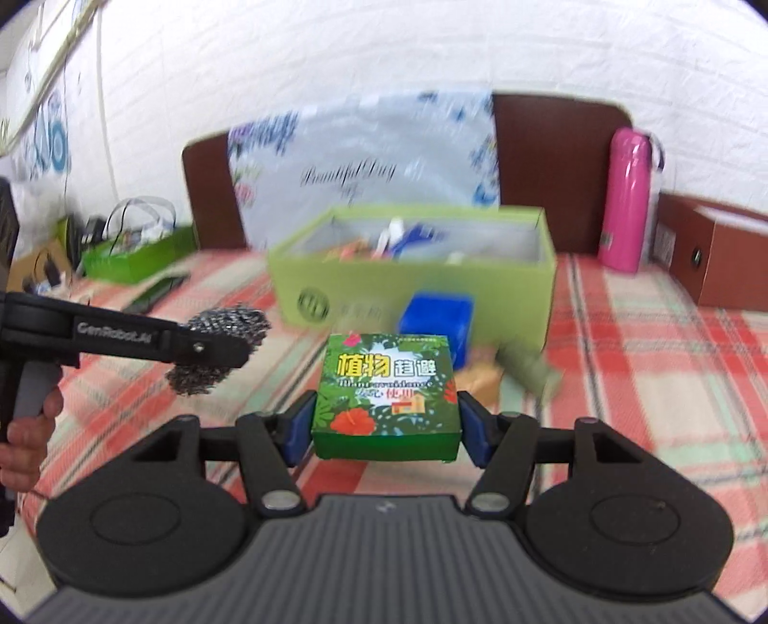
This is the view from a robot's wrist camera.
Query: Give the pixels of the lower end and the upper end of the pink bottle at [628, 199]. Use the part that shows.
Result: [619, 271] and [631, 128]
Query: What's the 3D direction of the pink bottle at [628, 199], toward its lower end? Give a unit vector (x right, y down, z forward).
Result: (-0.04, 0.94, 0.34)
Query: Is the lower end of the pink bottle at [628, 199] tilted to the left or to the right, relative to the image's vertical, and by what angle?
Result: To the left by 5°.
